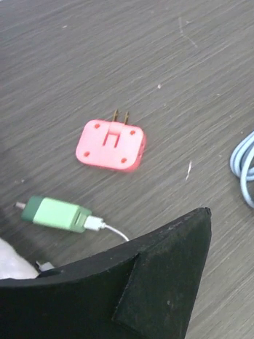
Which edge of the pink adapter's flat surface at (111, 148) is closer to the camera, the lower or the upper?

lower

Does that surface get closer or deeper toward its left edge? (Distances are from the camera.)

deeper

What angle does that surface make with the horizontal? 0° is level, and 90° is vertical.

2°

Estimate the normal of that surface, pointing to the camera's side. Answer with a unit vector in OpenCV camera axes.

x=-0.29, y=-0.27, z=-0.92

